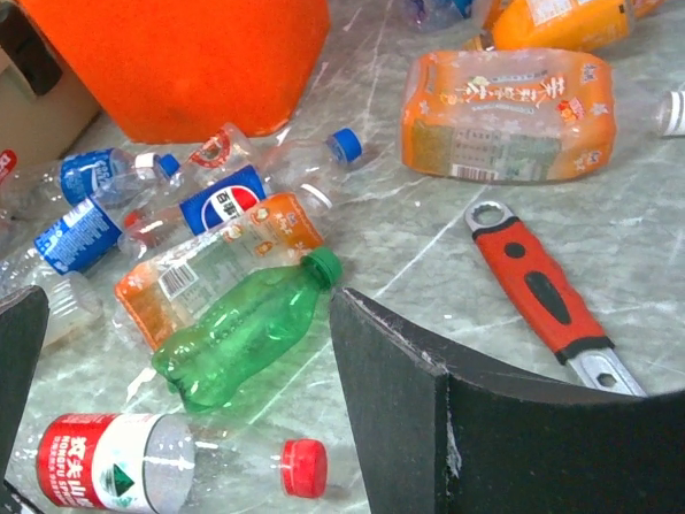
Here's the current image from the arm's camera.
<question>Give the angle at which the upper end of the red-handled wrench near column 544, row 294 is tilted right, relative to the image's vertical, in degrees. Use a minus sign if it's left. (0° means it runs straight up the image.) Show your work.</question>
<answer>Ends: upper column 477, row 201; lower column 624, row 403
Result: -36</answer>
